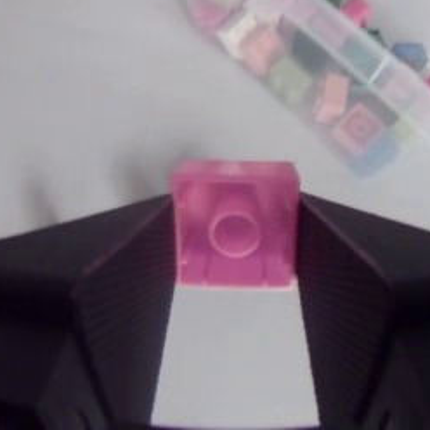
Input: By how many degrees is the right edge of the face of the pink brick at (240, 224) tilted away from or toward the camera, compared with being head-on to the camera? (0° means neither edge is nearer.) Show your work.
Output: Normal (right, down, forward): (-0.12, 0.29, -0.95)
Result: 3 degrees toward
